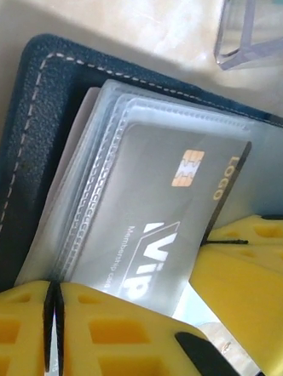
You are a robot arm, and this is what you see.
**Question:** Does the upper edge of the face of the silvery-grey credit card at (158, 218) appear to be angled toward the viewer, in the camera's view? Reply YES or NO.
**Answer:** YES

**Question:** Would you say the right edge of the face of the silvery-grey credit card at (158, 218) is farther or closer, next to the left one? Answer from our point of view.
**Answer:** farther

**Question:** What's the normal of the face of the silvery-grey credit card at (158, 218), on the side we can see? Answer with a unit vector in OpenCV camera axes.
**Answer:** (0.67, 0.43, -0.61)

